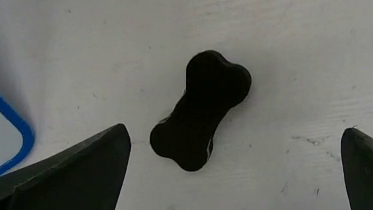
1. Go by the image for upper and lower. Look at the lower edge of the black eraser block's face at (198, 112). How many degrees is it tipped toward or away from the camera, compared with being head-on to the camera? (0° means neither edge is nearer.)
12 degrees away from the camera
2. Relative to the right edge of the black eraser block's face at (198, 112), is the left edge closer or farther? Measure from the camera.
farther
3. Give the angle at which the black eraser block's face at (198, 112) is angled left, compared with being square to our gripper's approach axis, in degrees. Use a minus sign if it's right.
4
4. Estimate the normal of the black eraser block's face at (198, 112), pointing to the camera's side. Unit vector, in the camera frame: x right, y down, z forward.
x=-0.21, y=0.19, z=-0.96
